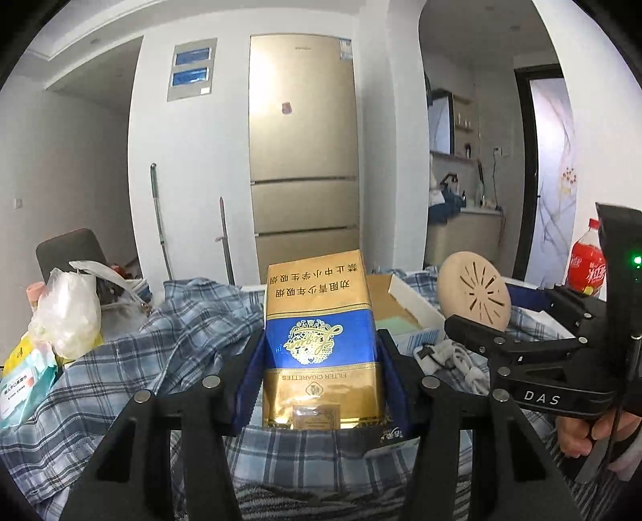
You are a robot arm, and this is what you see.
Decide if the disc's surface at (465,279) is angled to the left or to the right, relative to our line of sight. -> to the right
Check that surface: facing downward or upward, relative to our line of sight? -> upward
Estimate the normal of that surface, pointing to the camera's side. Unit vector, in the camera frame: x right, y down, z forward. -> (0.20, -0.49, -0.85)
